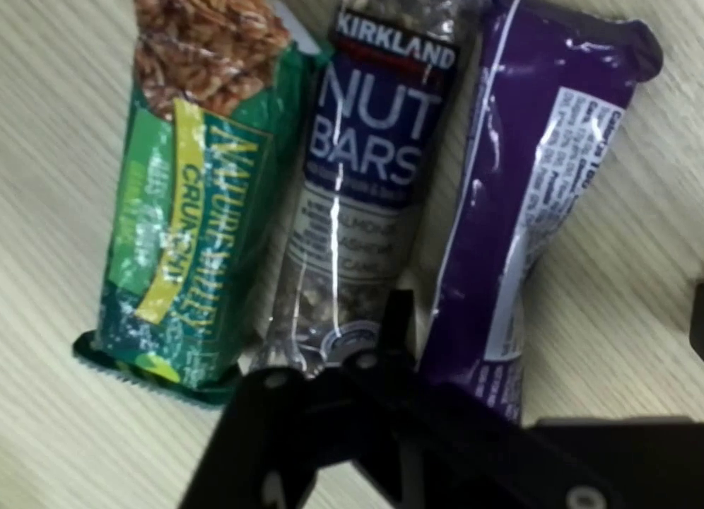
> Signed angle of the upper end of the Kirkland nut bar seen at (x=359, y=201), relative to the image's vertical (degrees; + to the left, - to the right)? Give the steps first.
Ends: upper (x=403, y=18); lower (x=316, y=377)
Result: -14
